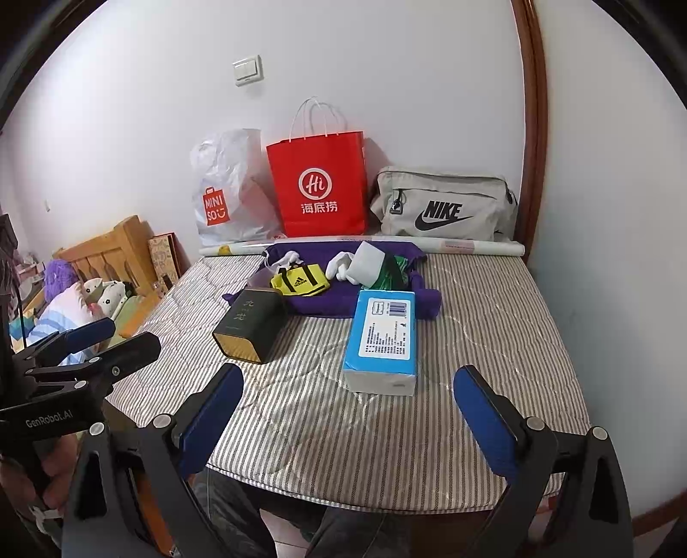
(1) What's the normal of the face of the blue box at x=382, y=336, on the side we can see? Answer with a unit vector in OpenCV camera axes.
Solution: [-0.10, -0.81, -0.58]
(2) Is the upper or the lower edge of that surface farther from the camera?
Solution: the upper edge
